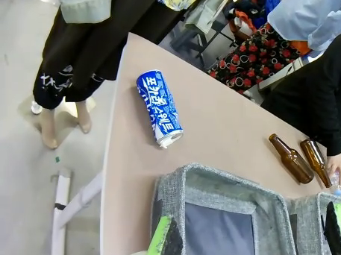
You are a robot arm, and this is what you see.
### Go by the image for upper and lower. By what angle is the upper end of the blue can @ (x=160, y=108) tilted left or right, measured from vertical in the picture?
left by 18 deg

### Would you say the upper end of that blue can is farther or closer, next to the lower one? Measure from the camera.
farther

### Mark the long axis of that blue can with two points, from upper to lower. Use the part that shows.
(x=149, y=71) and (x=173, y=145)

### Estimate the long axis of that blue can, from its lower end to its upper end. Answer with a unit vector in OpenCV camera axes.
x=-0.31, y=-0.91, z=0.26

